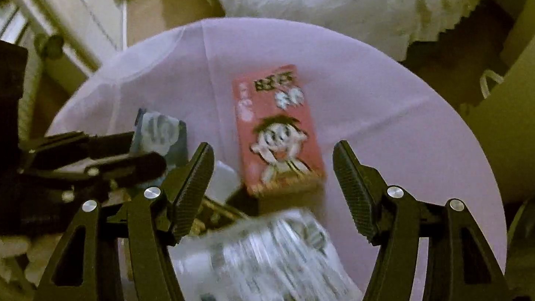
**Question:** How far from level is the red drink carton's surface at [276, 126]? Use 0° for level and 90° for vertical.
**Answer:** 6°

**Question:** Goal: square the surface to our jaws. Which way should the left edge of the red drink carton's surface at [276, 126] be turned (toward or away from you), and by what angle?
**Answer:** turn it 10° toward me

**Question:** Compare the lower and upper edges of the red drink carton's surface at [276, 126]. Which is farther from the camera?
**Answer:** upper

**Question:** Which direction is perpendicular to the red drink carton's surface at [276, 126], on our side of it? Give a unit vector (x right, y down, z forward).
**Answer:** (-0.19, -0.34, -0.92)

